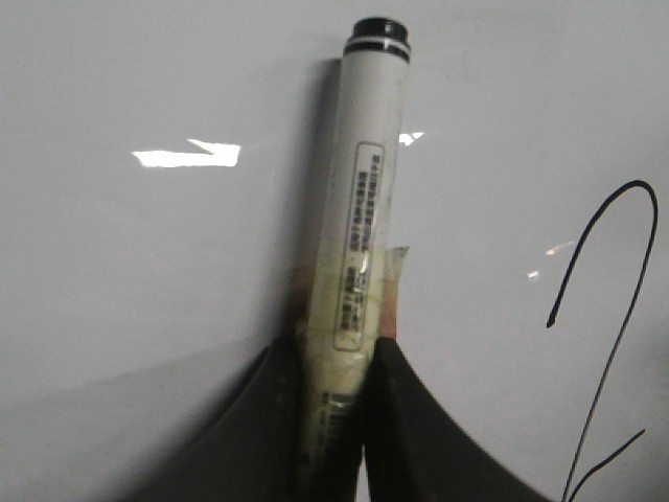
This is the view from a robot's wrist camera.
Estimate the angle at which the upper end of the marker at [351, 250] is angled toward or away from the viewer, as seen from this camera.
Away by 5°.
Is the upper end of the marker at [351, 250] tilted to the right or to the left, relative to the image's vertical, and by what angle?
Right by 8°.
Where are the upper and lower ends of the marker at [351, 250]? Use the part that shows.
[384, 18] and [316, 491]
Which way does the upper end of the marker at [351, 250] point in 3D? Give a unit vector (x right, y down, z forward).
[0.14, -0.99, 0.07]
